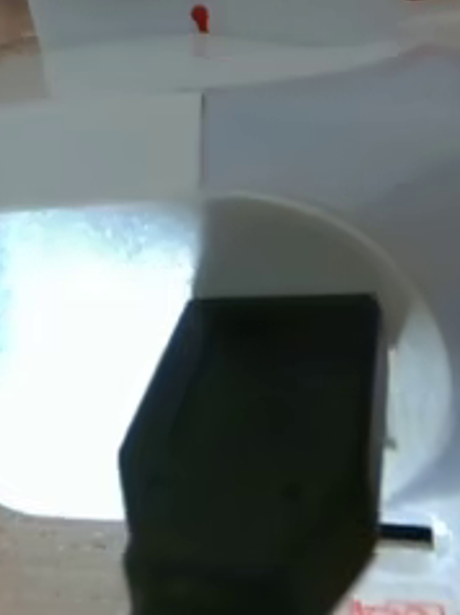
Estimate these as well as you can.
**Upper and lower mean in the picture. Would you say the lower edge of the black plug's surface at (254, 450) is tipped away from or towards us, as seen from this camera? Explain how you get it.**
Normal (right, down, forward): [-0.10, -0.83, -0.54]
Result: Towards us.

